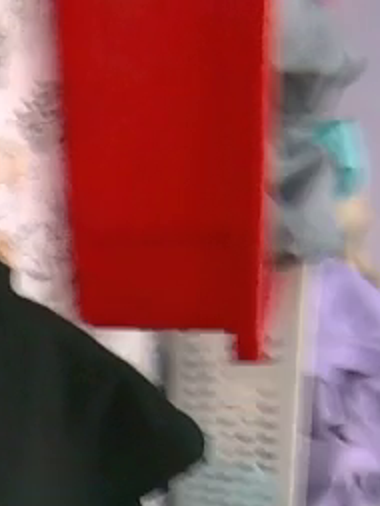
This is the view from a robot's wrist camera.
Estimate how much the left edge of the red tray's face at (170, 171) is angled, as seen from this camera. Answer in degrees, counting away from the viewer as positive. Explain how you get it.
Normal (right, down, forward): (-0.33, 0.26, -0.91)
Result: 21
